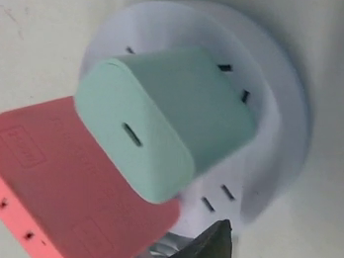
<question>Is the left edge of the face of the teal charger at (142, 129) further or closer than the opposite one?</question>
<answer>further</answer>
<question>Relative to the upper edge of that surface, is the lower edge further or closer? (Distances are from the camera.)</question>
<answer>further</answer>
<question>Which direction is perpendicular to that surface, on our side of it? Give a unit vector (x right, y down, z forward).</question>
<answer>[-0.58, 0.26, -0.77]</answer>
